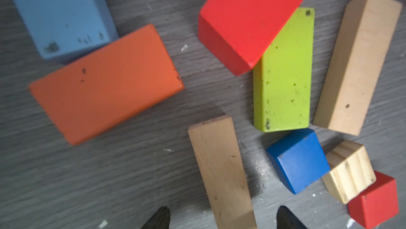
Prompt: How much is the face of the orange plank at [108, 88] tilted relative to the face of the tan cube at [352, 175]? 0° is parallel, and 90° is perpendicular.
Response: 1°

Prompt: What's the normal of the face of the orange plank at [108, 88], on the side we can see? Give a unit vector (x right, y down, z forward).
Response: x=0.04, y=0.12, z=-0.99

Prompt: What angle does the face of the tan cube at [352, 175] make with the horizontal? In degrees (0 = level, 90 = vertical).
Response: 1°

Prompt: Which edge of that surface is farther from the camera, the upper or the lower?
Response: lower

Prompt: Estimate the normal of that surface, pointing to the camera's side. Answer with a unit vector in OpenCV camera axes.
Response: x=0.02, y=0.11, z=-0.99

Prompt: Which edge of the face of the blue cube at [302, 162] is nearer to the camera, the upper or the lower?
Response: upper

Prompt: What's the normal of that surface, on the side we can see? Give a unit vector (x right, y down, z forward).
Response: x=0.03, y=0.09, z=-1.00

